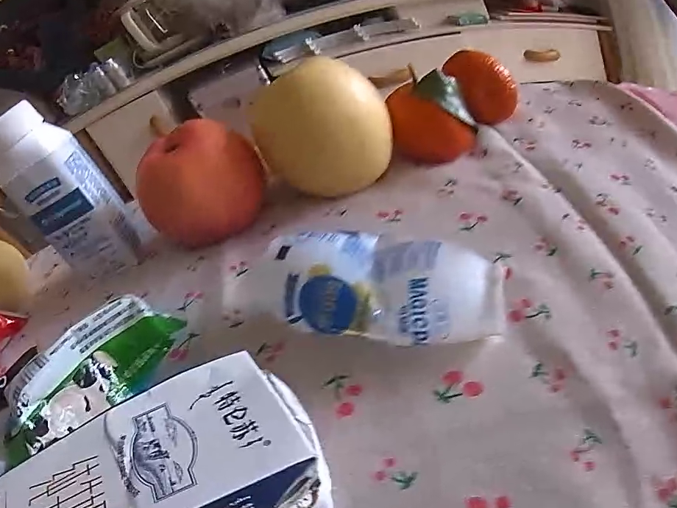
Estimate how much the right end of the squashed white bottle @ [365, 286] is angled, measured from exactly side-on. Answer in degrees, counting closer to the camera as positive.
15
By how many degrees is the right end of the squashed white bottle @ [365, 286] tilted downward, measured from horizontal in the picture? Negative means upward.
5
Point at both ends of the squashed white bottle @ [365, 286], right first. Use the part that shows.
[506, 304] and [221, 280]
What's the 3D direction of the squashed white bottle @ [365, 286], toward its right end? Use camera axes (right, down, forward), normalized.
x=0.96, y=0.00, z=-0.30
